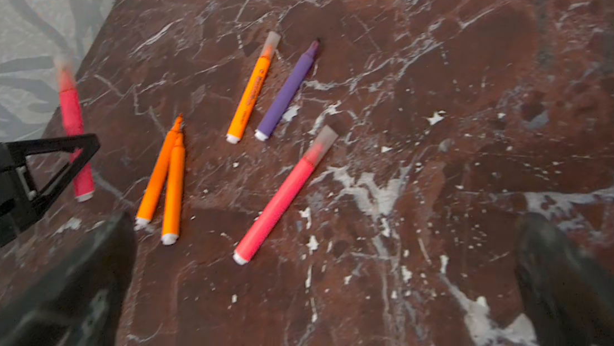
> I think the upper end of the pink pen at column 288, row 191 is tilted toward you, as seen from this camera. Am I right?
Yep
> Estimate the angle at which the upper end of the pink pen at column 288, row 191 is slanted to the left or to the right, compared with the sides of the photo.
Right by 36 deg
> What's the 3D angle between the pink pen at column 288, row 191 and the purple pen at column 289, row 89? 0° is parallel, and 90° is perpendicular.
9 deg
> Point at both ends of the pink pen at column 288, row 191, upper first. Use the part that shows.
column 332, row 130 and column 236, row 262
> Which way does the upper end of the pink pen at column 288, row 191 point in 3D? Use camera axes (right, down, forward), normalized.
(0.63, -0.77, -0.09)
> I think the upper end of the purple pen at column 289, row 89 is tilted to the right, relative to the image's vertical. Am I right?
Yep
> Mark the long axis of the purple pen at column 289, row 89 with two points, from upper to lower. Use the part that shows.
column 318, row 41 and column 259, row 139
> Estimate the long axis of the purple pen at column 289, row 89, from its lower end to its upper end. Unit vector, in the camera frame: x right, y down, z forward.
(0.53, -0.85, 0.00)
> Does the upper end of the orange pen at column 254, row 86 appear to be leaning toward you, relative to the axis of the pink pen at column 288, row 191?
Nope
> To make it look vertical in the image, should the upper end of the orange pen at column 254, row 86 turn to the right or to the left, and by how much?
Turn it left by 22 deg
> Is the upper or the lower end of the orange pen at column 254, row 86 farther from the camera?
Upper
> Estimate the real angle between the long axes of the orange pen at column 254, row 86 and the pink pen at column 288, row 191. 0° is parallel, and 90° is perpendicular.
26 deg
